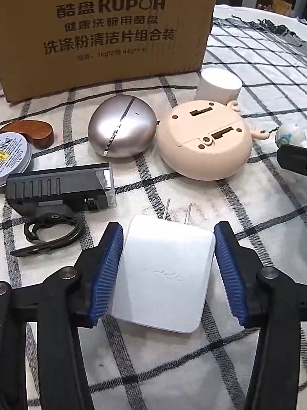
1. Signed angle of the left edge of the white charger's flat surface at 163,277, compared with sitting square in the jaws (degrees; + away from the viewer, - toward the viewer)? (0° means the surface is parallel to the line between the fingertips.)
-1
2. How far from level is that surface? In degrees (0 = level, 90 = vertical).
8 degrees.
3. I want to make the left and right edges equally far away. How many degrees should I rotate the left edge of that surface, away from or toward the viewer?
0 degrees.
